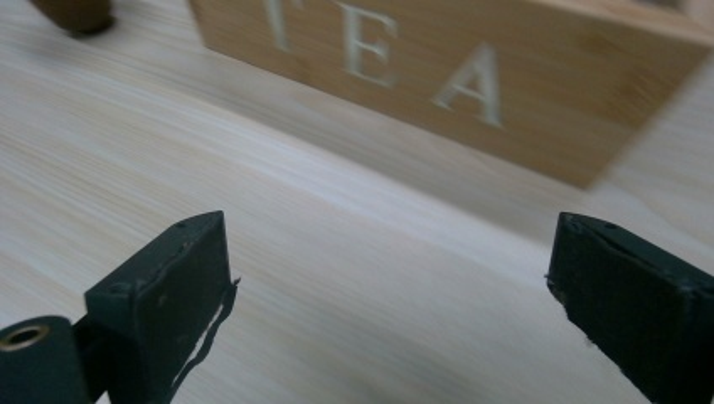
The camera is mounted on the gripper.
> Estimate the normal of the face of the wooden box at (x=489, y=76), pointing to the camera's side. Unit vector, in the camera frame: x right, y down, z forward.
[-0.49, 0.74, -0.47]
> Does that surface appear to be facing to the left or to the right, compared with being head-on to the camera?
left
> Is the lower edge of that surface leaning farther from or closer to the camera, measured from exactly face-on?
farther
